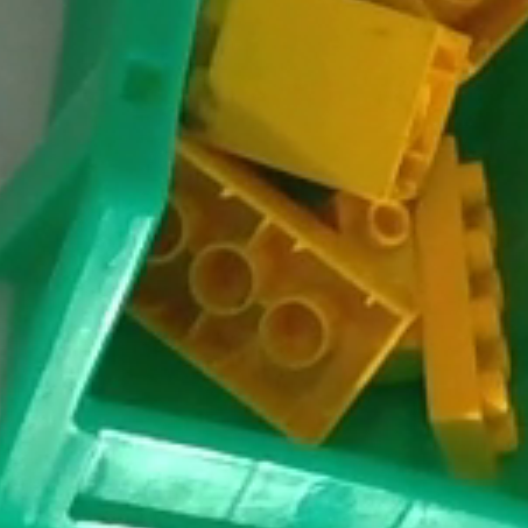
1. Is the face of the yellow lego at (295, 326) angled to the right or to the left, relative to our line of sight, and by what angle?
15 deg to the left
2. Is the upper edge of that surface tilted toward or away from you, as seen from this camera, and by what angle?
1 deg away from me
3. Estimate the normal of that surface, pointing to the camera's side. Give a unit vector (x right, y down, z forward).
x=-0.28, y=-0.05, z=-0.96
